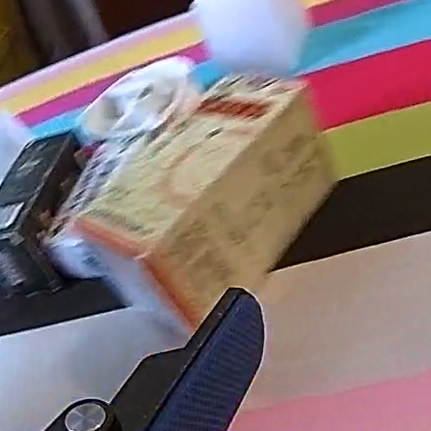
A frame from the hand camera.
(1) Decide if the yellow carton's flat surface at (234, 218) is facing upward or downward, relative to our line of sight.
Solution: down
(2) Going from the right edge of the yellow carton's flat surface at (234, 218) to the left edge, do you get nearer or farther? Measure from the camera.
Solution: nearer
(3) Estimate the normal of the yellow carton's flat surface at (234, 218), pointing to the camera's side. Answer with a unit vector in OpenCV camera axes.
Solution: x=0.66, y=0.21, z=-0.72
